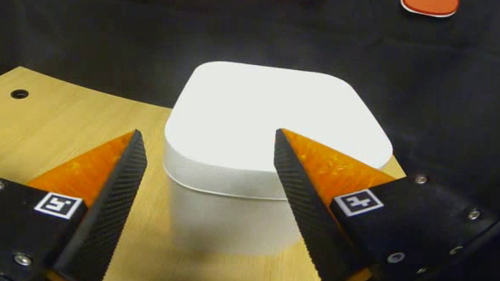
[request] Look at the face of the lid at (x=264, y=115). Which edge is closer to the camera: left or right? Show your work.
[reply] Normal (right, down, forward): (0.18, -0.72, -0.67)
Result: left
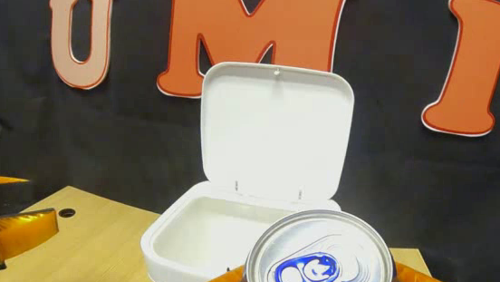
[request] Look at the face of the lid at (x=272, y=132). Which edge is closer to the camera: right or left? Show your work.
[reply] Normal (right, down, forward): (-0.26, 0.37, -0.89)
Result: right
